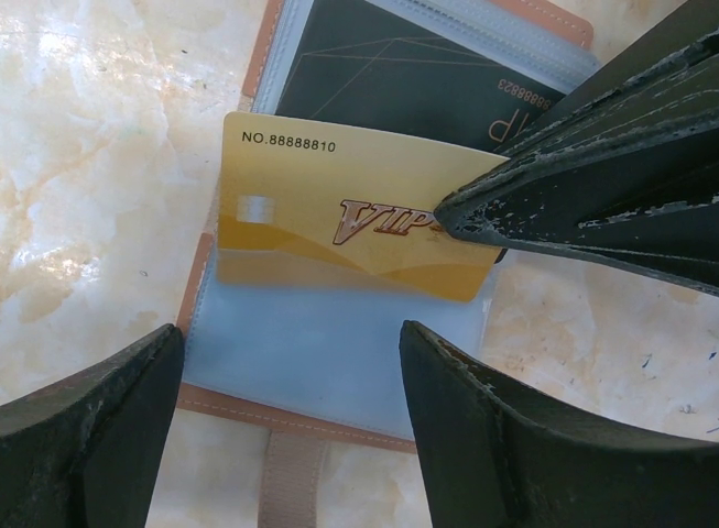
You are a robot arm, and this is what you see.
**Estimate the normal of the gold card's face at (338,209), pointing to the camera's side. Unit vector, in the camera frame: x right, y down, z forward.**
[0.16, 0.62, -0.77]

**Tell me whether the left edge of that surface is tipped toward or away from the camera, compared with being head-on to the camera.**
Toward the camera

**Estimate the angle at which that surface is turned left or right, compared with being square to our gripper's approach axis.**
3 deg right

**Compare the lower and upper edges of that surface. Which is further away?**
The lower edge

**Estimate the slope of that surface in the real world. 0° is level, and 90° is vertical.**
27 deg

